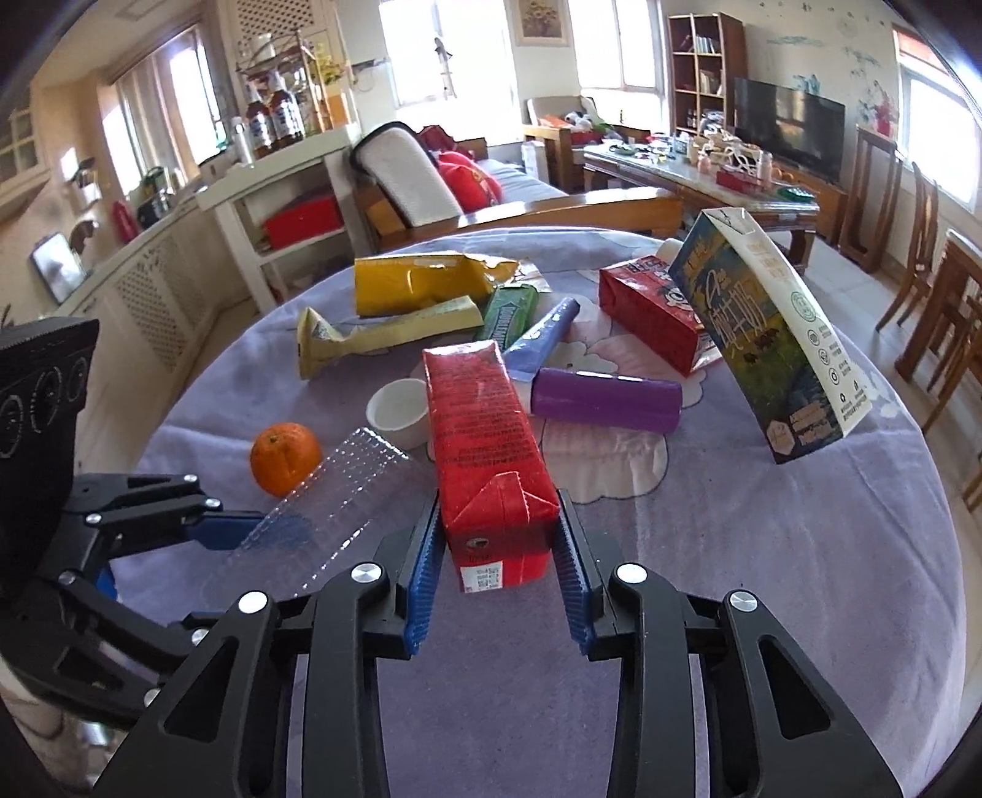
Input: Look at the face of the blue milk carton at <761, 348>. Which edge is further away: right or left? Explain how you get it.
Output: Normal (right, down, forward): [-0.92, 0.36, -0.17]
Result: left
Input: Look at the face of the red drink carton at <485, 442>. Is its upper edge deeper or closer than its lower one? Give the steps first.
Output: Normal (right, down, forward): [-0.05, -0.72, -0.69]
Result: deeper
